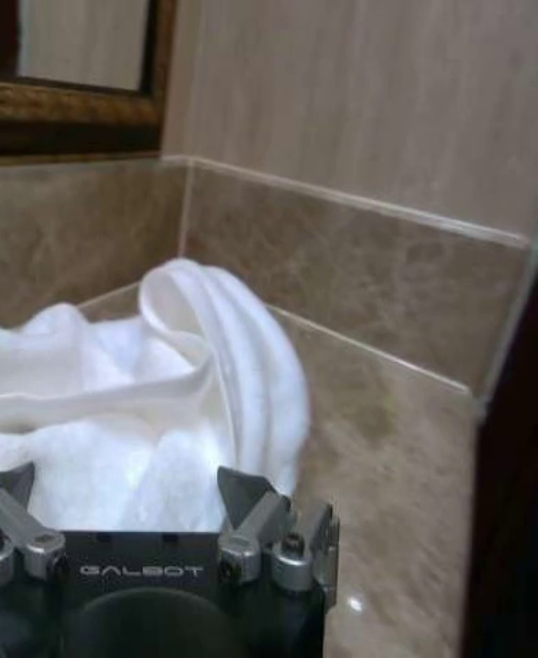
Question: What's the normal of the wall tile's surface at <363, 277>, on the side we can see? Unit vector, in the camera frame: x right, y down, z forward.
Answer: (-0.33, 0.16, -0.93)

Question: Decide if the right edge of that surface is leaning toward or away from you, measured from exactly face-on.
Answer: Toward.

